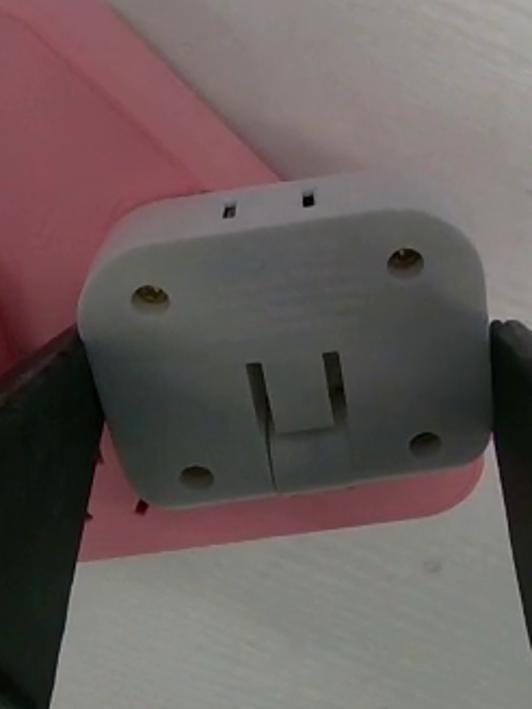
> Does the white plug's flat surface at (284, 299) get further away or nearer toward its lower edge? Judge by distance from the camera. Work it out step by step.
Normal (right, down, forward): (-0.06, 0.52, -0.85)
Result: further away
